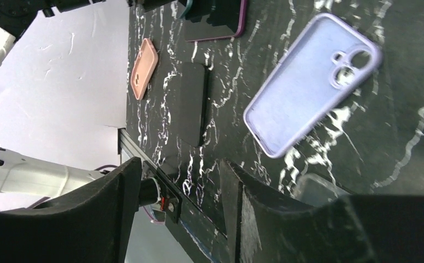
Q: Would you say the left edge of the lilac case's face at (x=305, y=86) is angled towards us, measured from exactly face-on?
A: no
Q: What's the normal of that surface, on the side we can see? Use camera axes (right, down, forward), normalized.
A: (-0.77, 0.08, -0.63)
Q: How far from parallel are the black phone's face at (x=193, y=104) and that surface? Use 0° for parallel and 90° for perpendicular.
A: 4 degrees
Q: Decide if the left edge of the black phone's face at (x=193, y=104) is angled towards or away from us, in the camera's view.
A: away
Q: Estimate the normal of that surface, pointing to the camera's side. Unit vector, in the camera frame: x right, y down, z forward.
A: (-0.81, 0.11, -0.57)
